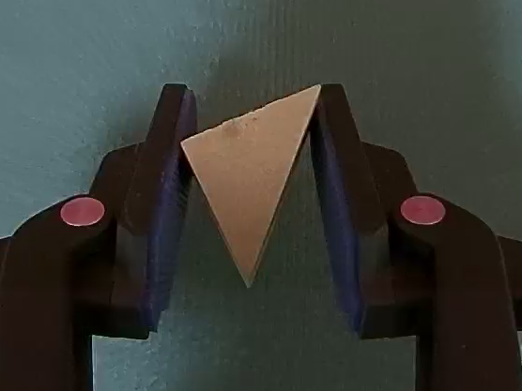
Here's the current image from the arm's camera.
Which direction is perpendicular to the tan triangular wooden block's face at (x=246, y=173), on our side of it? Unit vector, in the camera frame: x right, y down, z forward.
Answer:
x=0.00, y=-0.03, z=-1.00
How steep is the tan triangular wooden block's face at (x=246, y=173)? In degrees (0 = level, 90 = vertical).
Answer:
17°
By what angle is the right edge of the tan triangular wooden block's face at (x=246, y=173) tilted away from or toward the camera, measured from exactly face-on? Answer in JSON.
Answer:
{"direction": "toward", "degrees": 1}
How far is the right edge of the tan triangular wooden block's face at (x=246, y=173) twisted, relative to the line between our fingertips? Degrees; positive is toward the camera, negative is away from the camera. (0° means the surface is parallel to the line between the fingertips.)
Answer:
1
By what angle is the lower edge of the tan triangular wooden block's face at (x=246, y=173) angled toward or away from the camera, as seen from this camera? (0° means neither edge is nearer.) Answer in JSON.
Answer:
{"direction": "toward", "degrees": 4}
